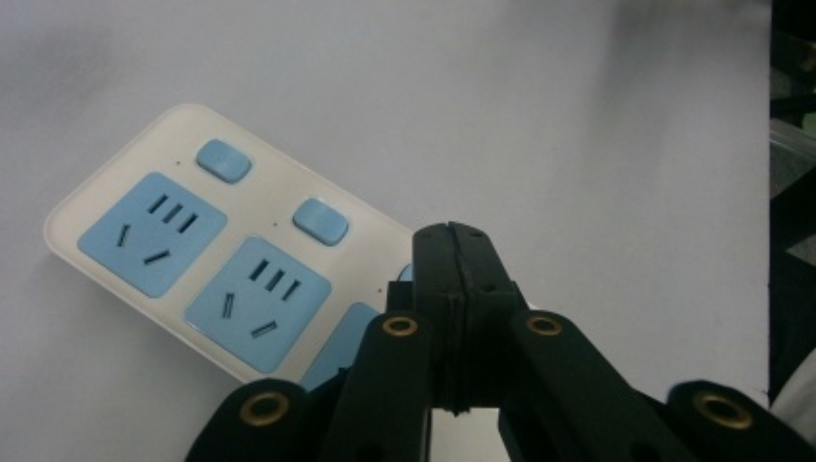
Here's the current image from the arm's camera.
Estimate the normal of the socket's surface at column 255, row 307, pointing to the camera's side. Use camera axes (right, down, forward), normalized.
x=0.13, y=-0.40, z=-0.91
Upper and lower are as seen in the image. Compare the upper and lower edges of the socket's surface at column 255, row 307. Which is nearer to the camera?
lower
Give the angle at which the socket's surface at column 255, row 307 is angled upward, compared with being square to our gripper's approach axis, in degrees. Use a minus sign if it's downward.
41
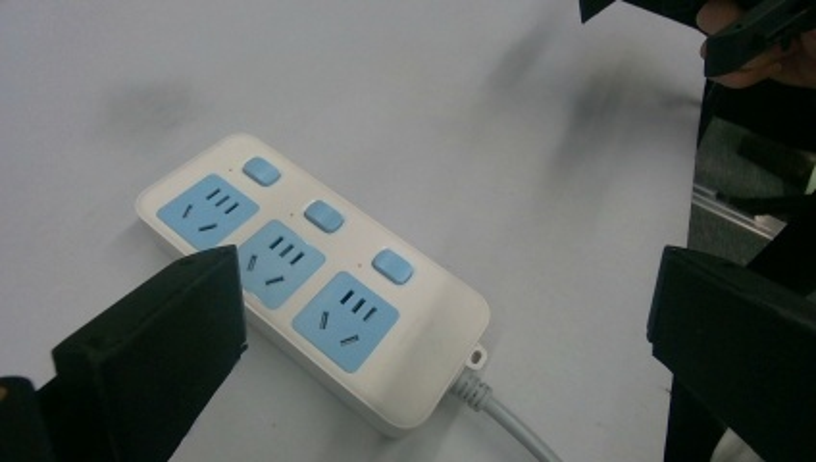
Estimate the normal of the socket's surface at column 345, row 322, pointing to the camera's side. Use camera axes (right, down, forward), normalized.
x=0.15, y=-0.55, z=-0.82
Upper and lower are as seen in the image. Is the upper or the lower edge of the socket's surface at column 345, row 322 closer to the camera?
lower
